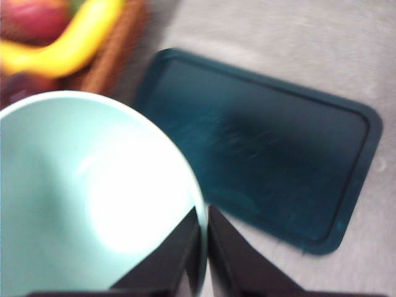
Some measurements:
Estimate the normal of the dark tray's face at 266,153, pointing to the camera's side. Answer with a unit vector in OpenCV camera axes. x=-0.24, y=-0.21, z=-0.95
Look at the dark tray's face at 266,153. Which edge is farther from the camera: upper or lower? Upper.
